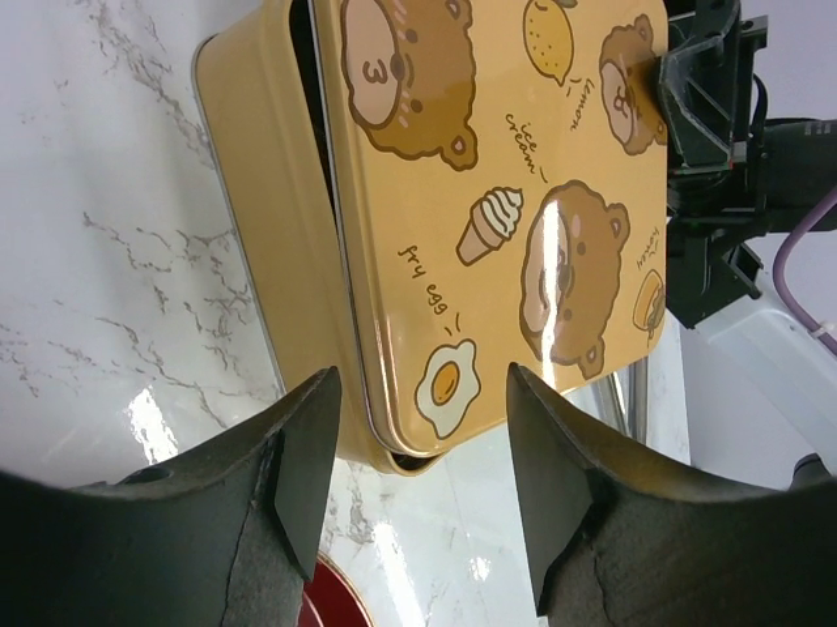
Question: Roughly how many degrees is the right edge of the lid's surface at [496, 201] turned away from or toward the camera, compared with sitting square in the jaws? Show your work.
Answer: Normal (right, down, forward): (0.57, 0.13, -0.81)
Line between the fingertips: (1.00, -0.01, -0.02)
Result: away from the camera by 36 deg

